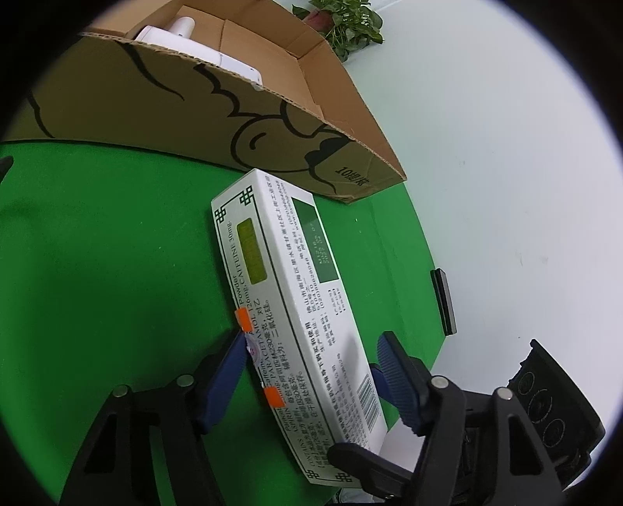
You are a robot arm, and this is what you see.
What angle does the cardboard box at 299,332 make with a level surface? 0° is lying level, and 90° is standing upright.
0 deg
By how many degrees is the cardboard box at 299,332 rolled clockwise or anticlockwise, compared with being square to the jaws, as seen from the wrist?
anticlockwise by 17 deg
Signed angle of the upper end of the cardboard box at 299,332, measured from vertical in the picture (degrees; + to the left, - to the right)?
16
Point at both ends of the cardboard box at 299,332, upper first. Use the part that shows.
257,169 and 351,488
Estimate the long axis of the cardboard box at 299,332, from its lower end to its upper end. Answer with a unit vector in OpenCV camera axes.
x=-0.27, y=-0.94, z=0.18
